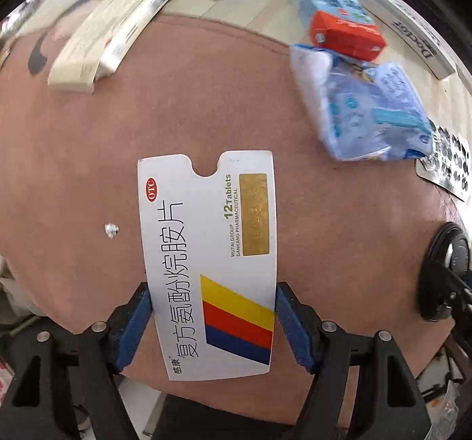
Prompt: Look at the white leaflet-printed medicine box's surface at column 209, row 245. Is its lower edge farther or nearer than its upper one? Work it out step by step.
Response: Normal (right, down, forward): x=0.13, y=0.13, z=-0.98
Result: Farther.

